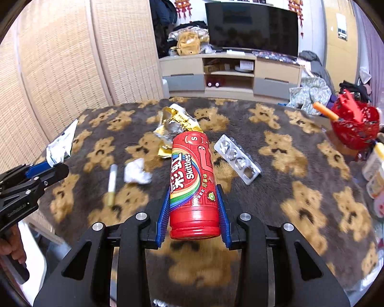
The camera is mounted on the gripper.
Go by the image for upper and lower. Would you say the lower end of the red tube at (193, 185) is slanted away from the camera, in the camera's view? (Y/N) N
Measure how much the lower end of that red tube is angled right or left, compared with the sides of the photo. Right by 2°
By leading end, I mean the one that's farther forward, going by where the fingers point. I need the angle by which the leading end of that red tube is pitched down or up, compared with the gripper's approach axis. Up by 38°
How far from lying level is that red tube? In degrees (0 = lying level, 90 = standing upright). 10°
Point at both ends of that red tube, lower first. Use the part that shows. (194, 239) and (191, 129)
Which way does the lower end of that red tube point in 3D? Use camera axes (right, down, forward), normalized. (0.03, 0.80, -0.60)
